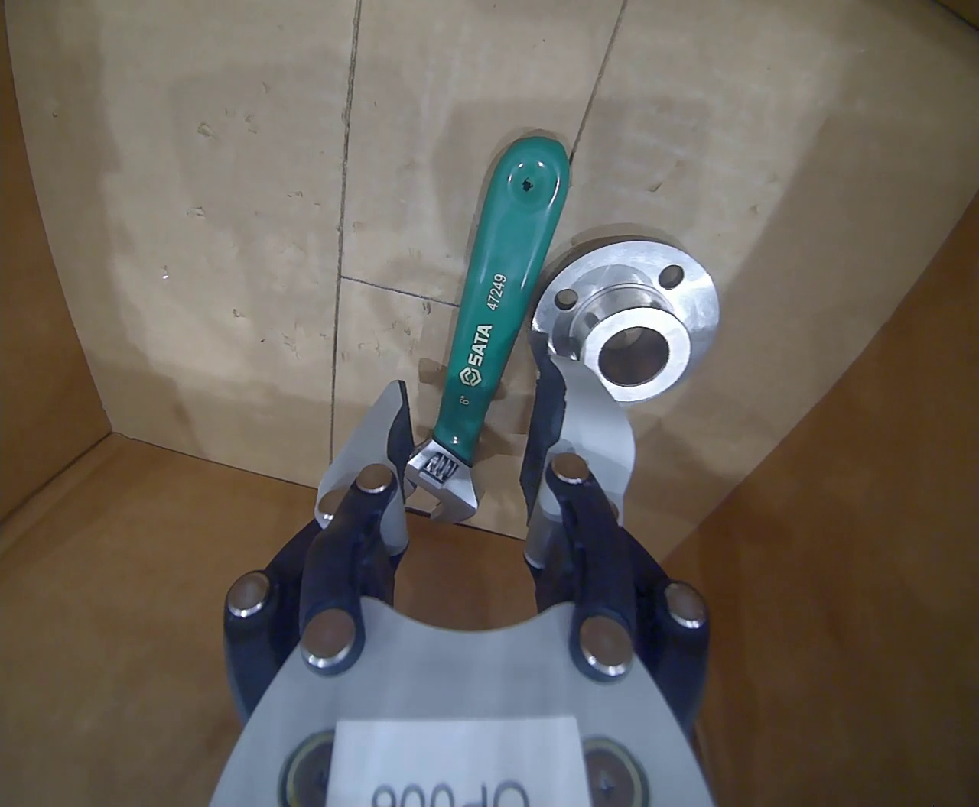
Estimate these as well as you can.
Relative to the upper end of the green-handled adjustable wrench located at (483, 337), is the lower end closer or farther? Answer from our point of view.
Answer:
farther
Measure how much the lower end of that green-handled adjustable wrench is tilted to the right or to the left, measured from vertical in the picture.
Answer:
to the left by 17 degrees
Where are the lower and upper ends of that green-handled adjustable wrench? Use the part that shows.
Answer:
(429, 517) and (543, 136)
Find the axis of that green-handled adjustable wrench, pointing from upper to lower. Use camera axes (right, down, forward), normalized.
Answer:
x=-0.27, y=0.77, z=0.57
